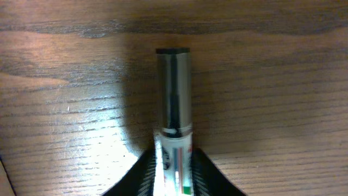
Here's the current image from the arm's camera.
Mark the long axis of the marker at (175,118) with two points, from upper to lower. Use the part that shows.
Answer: (172,48) and (178,195)
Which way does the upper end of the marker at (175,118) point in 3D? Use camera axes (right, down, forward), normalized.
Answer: x=-0.04, y=-0.98, z=-0.20
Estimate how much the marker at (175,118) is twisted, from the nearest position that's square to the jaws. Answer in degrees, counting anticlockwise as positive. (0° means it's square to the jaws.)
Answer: 3
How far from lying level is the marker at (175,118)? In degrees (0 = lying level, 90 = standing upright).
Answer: 5 degrees
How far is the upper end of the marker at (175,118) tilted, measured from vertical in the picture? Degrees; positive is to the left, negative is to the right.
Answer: 2
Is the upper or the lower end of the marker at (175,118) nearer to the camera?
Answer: upper
